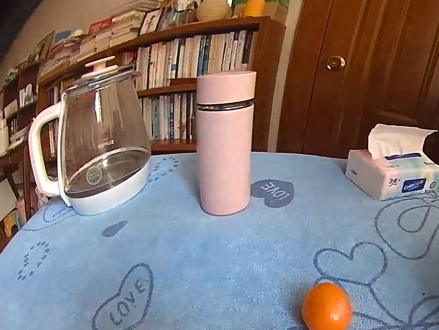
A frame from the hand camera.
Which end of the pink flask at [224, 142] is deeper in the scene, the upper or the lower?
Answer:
Lower.
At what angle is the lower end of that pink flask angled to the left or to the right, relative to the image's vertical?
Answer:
0 degrees.
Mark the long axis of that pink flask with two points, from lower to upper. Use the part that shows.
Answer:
[227, 215] and [228, 70]
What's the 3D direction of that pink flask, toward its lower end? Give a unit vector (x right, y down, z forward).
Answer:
(0.07, 0.93, 0.37)
